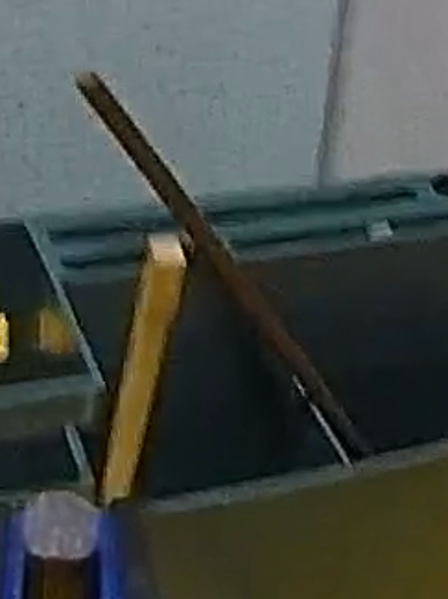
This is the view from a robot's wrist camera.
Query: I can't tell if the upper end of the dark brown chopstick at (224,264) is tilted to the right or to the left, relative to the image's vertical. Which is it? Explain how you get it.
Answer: Ends: upper (80,72); lower (364,459)
Result: to the left
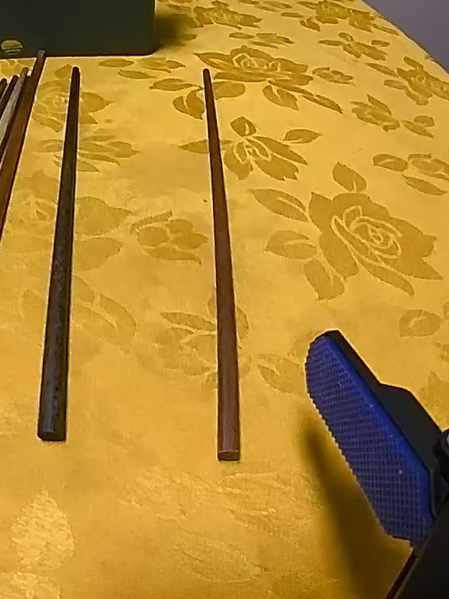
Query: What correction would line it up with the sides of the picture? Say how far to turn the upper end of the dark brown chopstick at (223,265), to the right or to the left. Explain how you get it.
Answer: Ends: upper (205,69); lower (228,460)
Result: turn it to the right by 3°
